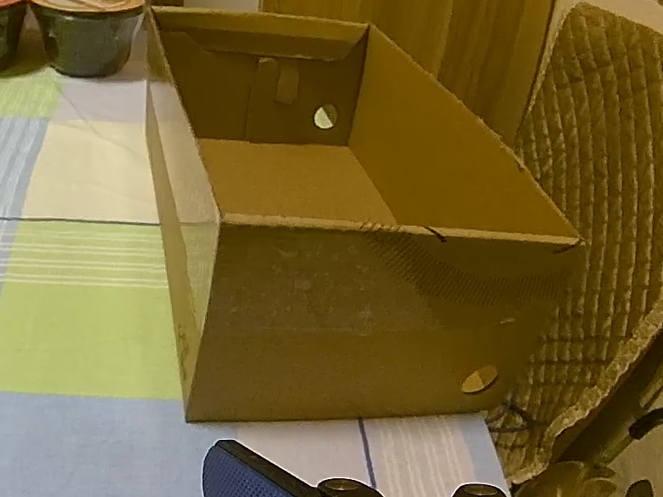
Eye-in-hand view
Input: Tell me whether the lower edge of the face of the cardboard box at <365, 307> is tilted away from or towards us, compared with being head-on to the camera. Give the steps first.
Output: Normal (right, down, forward): [0.29, 0.59, -0.76]
Result: away from us
